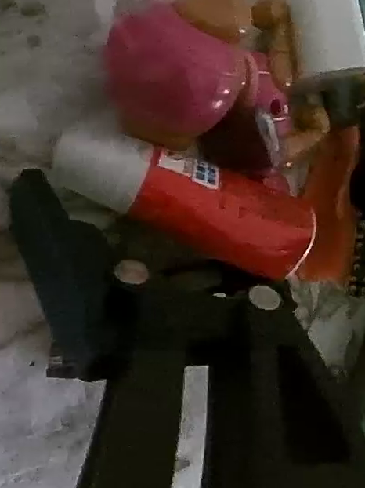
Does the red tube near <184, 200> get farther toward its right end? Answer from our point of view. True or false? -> True
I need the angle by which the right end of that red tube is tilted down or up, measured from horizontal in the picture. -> Down by 23°
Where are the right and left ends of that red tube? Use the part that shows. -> <308, 252> and <57, 144>
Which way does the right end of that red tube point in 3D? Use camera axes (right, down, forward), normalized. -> [0.89, 0.40, 0.19]
